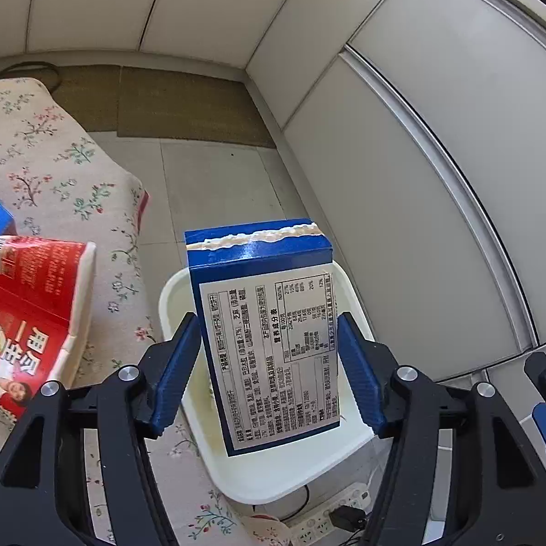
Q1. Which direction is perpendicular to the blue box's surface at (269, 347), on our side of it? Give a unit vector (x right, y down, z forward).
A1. [0.28, 0.09, -0.95]

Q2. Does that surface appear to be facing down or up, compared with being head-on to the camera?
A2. Down

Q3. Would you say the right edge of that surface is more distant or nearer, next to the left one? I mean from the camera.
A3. More distant

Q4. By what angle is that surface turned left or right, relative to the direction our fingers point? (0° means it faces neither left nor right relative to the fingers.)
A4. Right by 16 degrees

